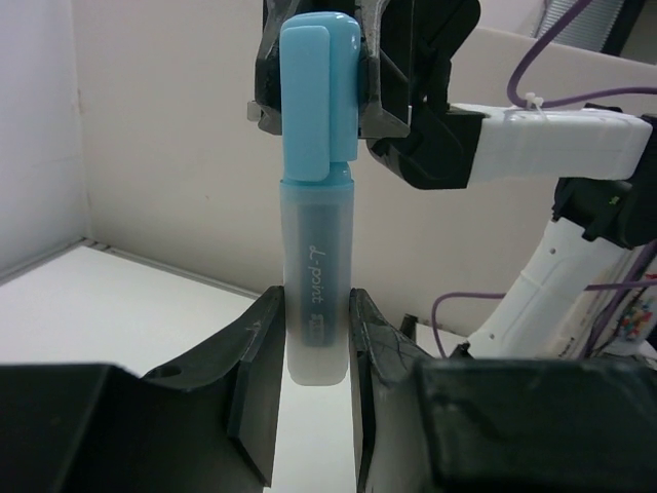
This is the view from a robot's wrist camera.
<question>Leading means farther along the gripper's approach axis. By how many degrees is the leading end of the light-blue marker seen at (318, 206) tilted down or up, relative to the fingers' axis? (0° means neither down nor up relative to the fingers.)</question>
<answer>62° up</answer>
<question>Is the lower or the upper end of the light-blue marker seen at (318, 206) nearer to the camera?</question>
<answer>The upper end</answer>
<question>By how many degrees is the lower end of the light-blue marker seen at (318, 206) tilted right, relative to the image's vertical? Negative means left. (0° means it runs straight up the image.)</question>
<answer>-1</answer>
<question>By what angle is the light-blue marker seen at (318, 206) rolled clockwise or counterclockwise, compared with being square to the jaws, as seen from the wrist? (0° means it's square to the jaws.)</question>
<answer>3° clockwise</answer>
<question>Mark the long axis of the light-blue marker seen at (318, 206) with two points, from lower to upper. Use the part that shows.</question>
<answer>(314, 384) and (323, 12)</answer>
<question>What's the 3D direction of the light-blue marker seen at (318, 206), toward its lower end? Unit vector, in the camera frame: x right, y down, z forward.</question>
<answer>(-0.03, 0.93, 0.37)</answer>
